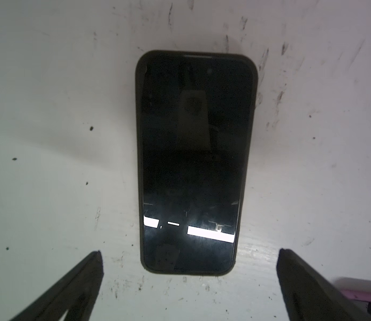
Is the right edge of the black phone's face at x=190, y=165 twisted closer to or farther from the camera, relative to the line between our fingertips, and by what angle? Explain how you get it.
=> Normal (right, down, forward): (-0.01, 0.27, -0.96)
Line between the fingertips: (1.00, 0.00, -0.02)
Result: 0°.
